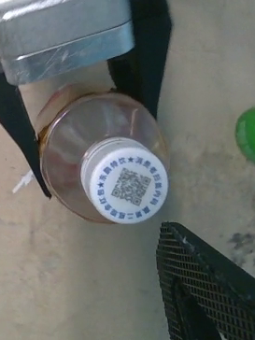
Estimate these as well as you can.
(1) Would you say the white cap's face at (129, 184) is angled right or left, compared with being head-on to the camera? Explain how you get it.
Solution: Normal (right, down, forward): [0.24, 0.25, -0.94]
Result: right
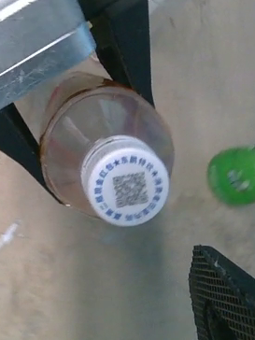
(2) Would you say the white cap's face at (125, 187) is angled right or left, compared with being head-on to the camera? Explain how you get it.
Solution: Normal (right, down, forward): [0.21, 0.30, -0.93]
Result: right
